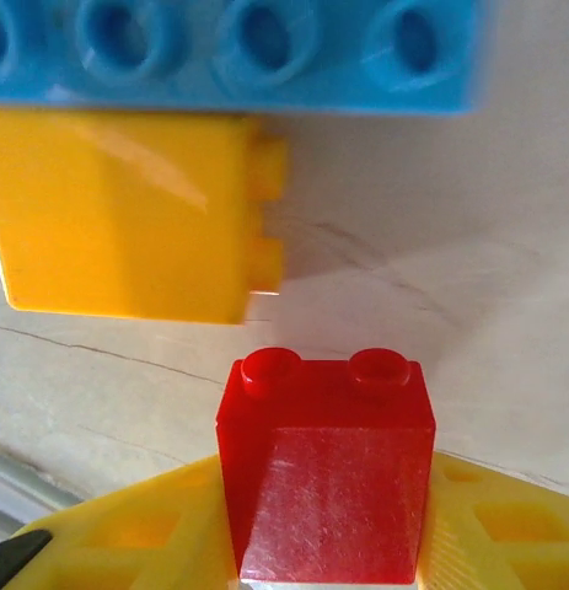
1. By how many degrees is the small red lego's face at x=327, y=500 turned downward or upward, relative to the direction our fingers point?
1 degree up
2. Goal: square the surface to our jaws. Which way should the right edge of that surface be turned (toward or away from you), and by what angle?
Turn it 4 degrees away from me
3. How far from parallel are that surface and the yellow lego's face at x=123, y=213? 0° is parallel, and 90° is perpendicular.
0 degrees
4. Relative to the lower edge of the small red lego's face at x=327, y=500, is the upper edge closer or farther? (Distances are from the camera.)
Closer
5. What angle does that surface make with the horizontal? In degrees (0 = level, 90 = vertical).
1 degree
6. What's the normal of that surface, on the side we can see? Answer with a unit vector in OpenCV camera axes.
[-0.13, 0.42, -0.90]
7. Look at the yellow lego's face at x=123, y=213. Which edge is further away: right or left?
Left
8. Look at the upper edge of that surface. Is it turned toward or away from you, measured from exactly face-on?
Toward
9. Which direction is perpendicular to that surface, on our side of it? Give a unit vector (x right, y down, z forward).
[-0.13, 0.43, -0.89]
